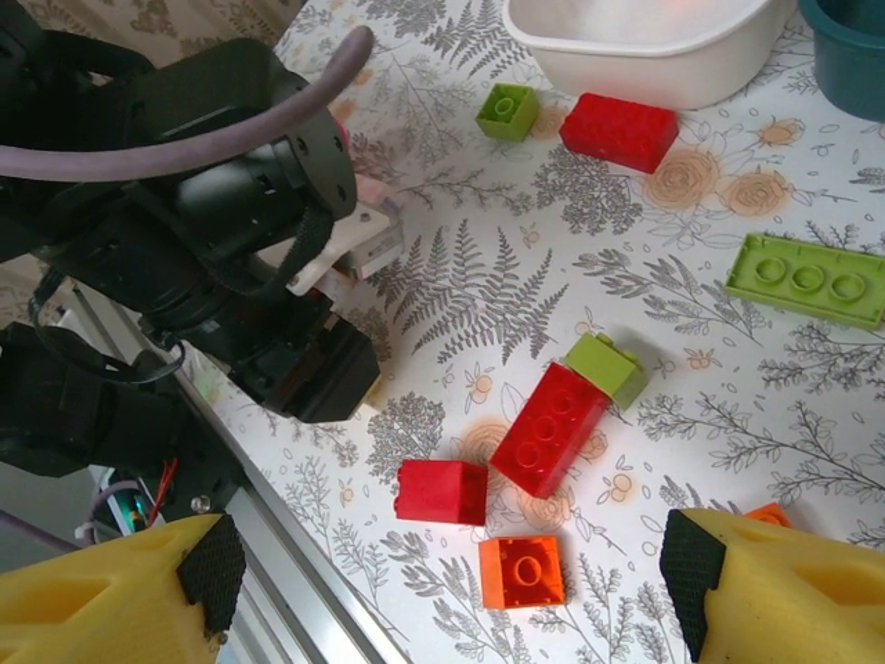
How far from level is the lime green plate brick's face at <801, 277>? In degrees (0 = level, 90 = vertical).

3 degrees.

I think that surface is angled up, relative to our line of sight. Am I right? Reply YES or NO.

YES

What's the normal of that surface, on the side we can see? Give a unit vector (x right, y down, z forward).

[-0.51, -0.30, -0.81]

